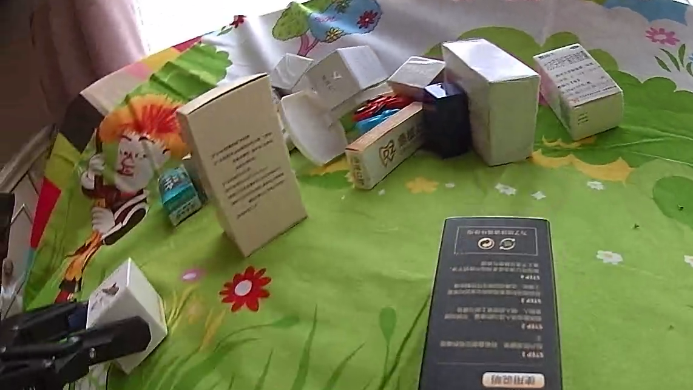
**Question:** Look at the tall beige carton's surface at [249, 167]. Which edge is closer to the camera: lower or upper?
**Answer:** upper

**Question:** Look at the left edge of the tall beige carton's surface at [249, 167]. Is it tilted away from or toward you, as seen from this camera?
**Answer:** toward

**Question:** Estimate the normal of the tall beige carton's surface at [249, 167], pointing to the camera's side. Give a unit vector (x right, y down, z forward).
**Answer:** (0.52, 0.31, -0.80)

